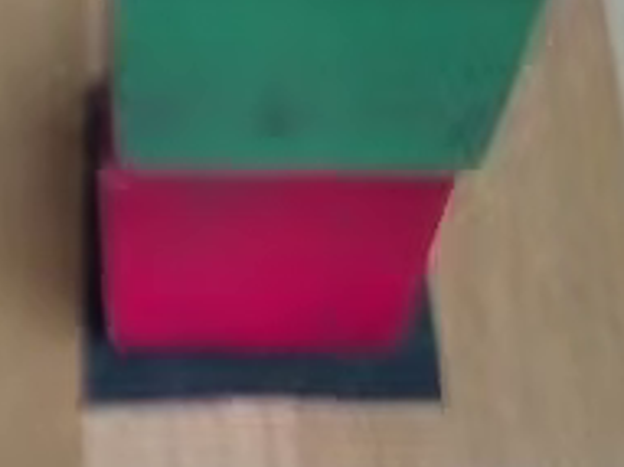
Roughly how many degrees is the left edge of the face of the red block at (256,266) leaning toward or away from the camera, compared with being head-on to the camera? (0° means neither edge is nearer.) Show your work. Normal (right, down, forward): x=0.04, y=0.83, z=-0.55
Result: 2 deg toward.
